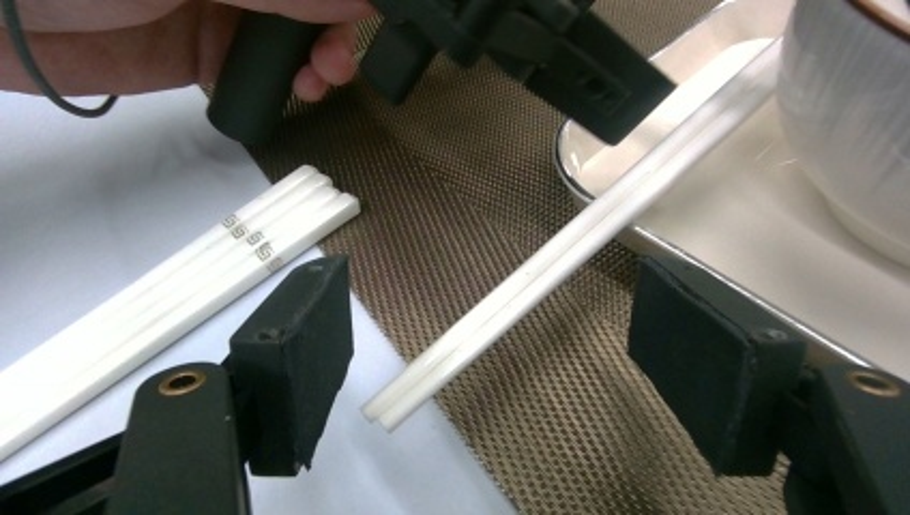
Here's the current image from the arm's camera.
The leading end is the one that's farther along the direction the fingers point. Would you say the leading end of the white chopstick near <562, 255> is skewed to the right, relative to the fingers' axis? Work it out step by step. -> Ends: right <791, 51>; left <372, 423>
Axis, left to right (right, down, forward): (0.74, -0.59, 0.32)
Fingers: (-0.01, -0.31, 0.95)
Result: Yep
